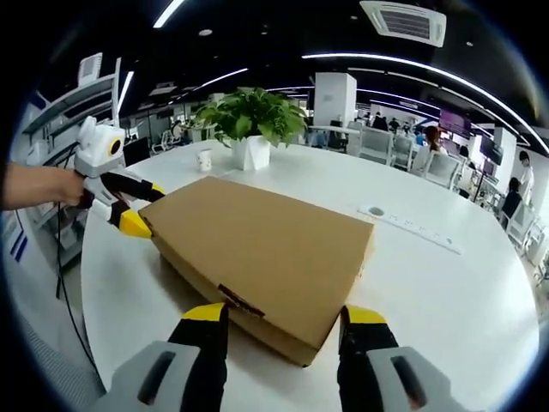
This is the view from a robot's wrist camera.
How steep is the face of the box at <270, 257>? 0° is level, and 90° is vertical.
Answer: 2°
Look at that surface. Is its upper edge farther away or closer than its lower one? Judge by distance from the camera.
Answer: farther away
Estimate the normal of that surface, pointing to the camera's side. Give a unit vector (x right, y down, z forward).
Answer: x=-0.03, y=-0.87, z=-0.50
